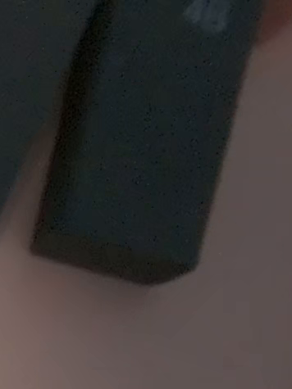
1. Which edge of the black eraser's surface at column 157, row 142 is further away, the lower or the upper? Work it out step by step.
Normal (right, down, forward): x=0.59, y=-0.30, z=-0.75
Result: the upper edge
